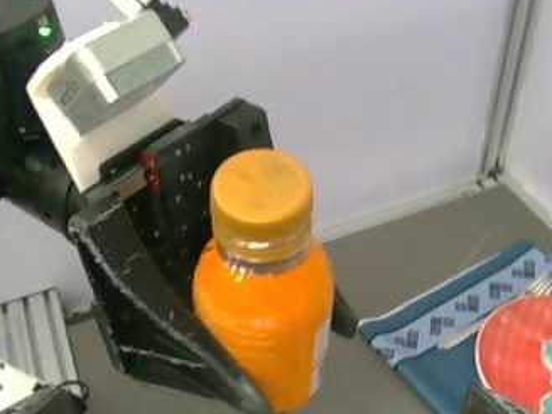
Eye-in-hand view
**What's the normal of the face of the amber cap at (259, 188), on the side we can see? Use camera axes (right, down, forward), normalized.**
(-0.02, -0.65, -0.76)

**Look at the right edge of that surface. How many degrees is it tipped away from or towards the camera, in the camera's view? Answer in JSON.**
{"direction": "towards", "degrees": 3}

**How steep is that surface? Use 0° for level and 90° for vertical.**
10°

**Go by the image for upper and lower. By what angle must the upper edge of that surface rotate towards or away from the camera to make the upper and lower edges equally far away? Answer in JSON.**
{"turn": "towards", "degrees": 42}

